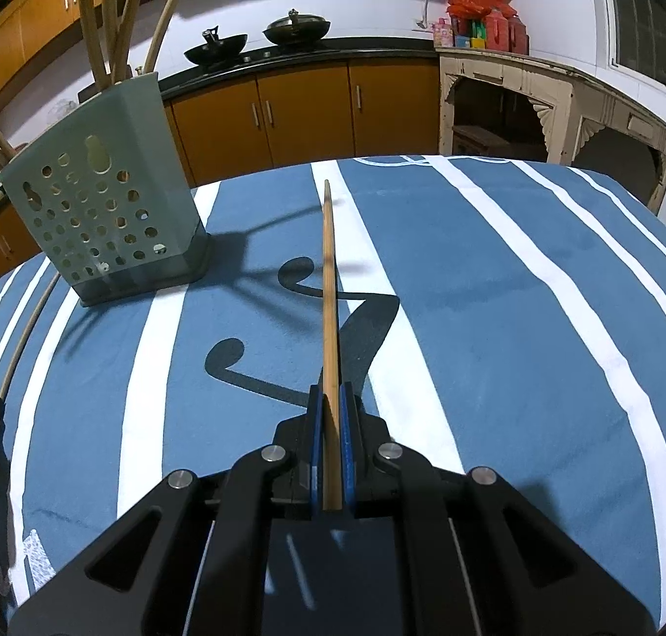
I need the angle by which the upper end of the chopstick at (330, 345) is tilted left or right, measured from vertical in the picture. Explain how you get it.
Ends: upper (327, 180); lower (334, 510)
Result: left by 1 degree

